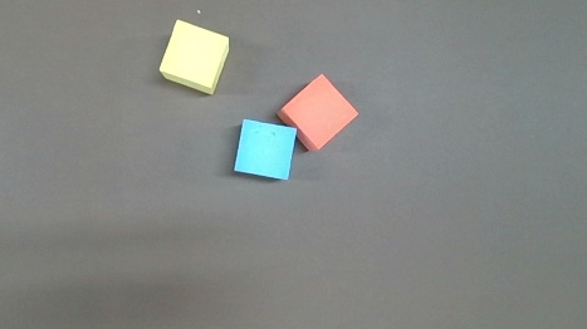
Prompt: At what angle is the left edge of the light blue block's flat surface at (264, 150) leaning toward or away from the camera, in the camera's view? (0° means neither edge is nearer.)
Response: 3° toward

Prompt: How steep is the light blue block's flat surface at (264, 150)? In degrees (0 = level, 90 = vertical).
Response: 1°

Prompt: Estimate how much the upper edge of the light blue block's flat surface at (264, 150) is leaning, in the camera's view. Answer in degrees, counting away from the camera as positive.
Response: 2

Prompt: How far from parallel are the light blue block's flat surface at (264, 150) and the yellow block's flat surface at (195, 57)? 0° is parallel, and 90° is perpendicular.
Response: 1°

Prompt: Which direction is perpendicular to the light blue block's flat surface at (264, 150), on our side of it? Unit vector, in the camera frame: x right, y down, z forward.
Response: x=0.12, y=0.00, z=-0.99

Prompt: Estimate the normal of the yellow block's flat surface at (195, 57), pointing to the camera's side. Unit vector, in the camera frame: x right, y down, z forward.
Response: x=0.12, y=0.01, z=-0.99

